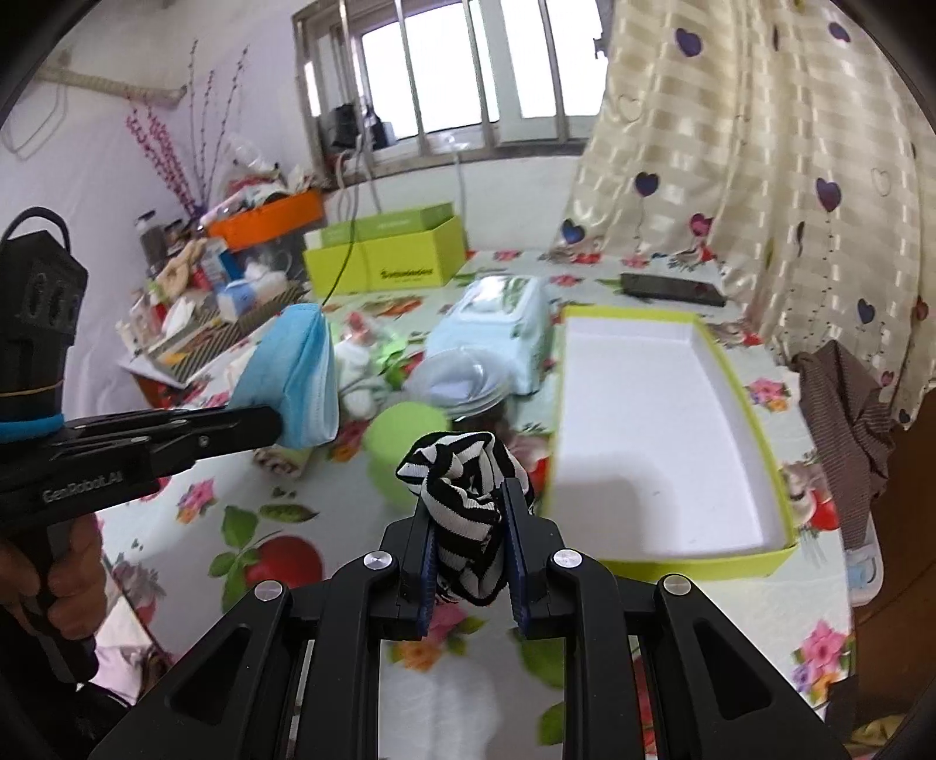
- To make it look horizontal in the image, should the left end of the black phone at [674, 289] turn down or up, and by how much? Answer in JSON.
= {"turn": "down", "degrees": 8}
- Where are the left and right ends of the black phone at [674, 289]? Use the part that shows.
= [620, 283] and [726, 297]
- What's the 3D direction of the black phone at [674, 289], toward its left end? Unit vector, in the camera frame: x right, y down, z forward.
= x=-0.93, y=-0.10, z=0.35
